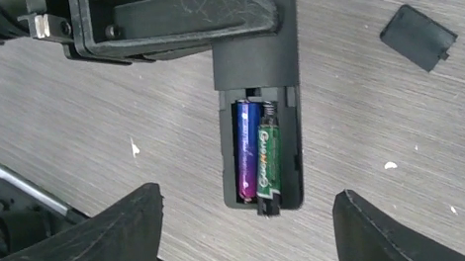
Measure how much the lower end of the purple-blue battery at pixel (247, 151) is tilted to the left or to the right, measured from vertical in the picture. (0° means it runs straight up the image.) 1 degree left.
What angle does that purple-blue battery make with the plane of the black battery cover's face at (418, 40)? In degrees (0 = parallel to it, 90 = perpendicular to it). 2 degrees.
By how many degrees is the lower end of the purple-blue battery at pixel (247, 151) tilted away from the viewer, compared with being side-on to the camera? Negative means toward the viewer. 3
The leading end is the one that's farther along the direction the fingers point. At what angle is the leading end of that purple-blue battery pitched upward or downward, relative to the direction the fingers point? 42 degrees up.
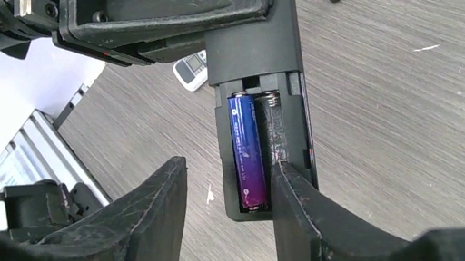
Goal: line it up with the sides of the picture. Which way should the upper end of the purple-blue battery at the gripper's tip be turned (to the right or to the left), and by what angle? Turn it 7 degrees right.
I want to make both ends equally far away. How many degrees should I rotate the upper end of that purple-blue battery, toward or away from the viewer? 0 degrees.
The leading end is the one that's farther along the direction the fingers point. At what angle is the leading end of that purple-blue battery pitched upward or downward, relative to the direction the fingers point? 35 degrees up.
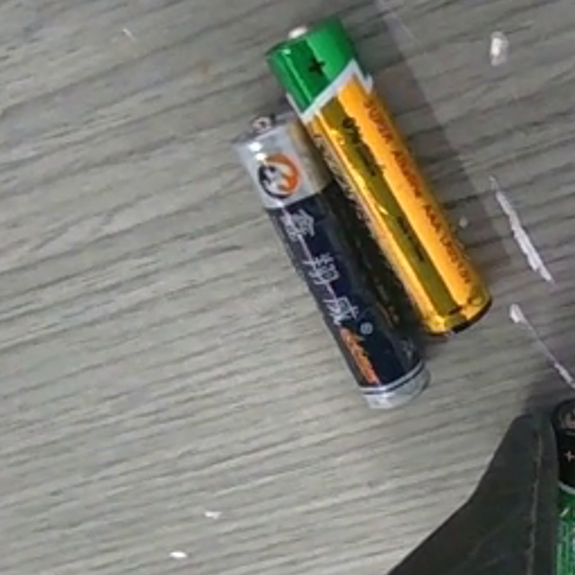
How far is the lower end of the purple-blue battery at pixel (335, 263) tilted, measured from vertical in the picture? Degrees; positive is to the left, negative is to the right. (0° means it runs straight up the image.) -27
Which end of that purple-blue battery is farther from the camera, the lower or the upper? Lower.
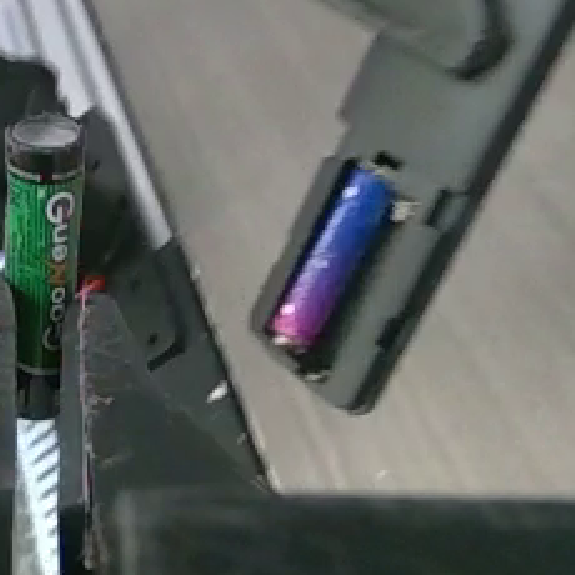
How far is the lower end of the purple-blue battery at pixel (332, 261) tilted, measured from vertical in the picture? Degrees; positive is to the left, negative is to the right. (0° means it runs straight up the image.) 29
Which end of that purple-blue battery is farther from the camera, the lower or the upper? Lower.
